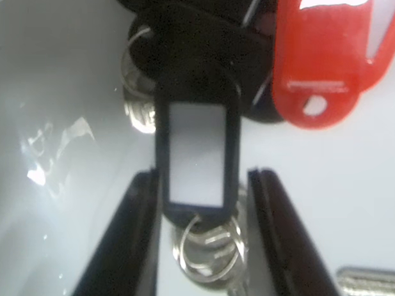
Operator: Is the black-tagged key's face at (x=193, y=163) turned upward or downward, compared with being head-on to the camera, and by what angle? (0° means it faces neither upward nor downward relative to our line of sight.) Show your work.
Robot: Normal (right, down, forward): [-0.12, 0.53, -0.84]
Result: 34 degrees down.
